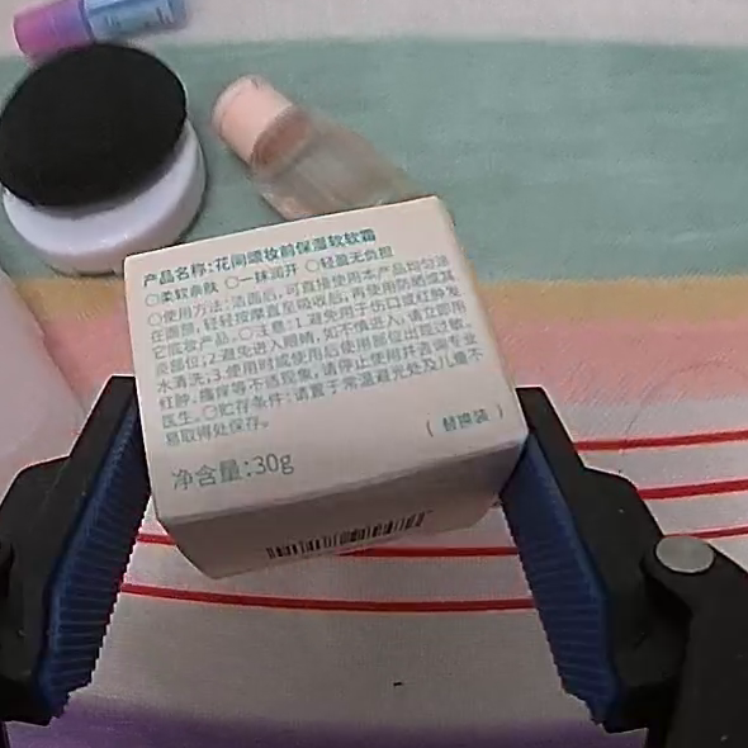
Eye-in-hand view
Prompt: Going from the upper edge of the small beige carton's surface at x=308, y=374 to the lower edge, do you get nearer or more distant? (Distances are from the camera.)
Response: nearer

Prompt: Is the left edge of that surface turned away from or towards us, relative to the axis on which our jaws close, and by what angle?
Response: 2 deg away

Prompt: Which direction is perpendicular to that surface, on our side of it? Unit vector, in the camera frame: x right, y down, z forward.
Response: (0.04, -0.39, -0.92)

